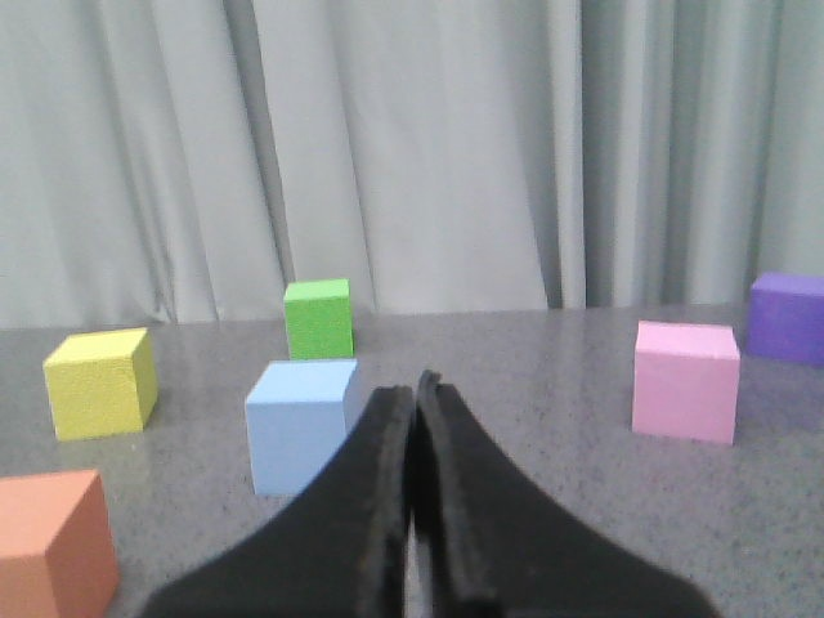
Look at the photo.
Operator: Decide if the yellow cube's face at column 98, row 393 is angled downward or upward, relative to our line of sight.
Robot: down
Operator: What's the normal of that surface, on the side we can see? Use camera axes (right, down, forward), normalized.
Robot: x=0.22, y=0.28, z=-0.94
